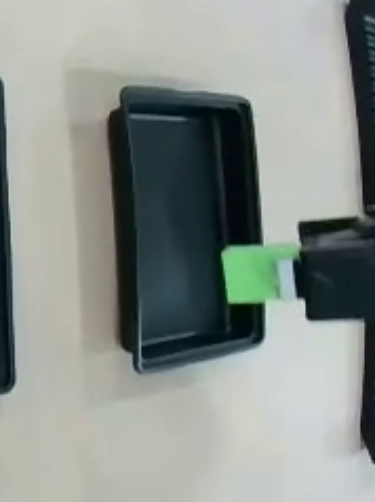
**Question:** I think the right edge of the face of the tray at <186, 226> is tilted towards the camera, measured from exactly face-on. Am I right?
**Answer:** No

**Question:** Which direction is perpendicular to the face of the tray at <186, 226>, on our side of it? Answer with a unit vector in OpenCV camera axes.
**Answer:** (0.72, 0.01, -0.69)

